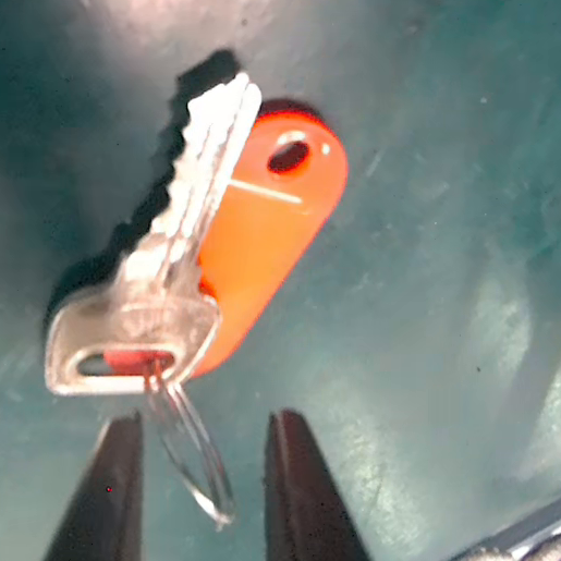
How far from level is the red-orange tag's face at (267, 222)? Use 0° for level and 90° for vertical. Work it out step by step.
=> Normal (right, down, forward): x=0.39, y=0.74, z=-0.55
Up: x=0.39, y=0.74, z=-0.55
Result: 0°
